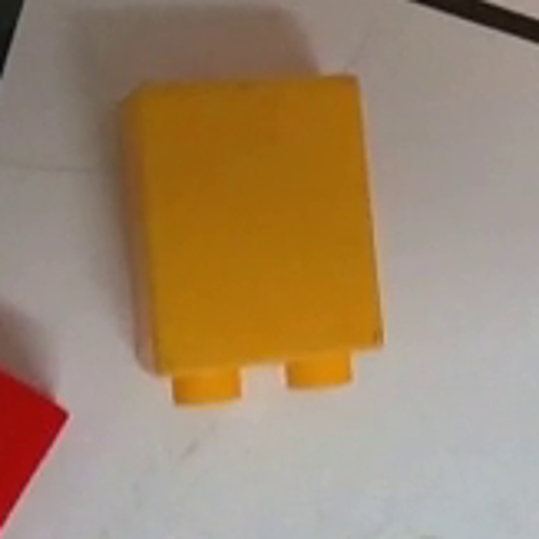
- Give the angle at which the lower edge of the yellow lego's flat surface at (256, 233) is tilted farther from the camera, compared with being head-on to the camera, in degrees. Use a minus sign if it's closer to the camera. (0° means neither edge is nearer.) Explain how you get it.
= Normal (right, down, forward): [0.23, 0.00, -0.97]
Result: -2
